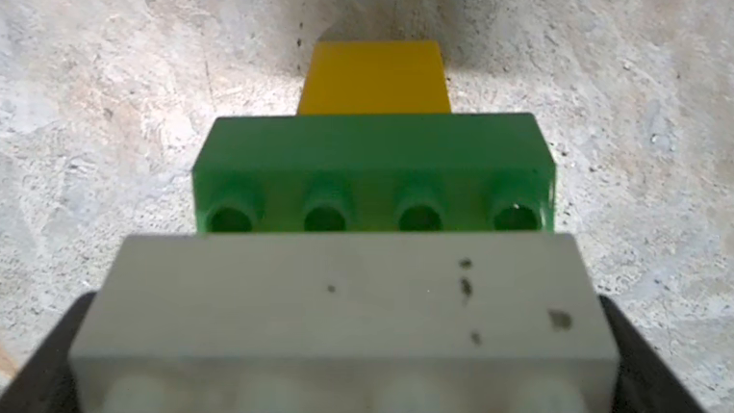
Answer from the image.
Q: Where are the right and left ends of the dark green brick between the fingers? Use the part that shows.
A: (x=555, y=173) and (x=192, y=175)
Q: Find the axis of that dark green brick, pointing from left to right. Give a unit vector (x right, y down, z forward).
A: x=1.00, y=-0.01, z=0.03
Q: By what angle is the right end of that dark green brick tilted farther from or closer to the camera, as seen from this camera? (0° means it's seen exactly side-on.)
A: farther by 2°
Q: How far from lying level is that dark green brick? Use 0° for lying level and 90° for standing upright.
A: 1°
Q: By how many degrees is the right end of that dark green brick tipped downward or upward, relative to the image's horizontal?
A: 0°
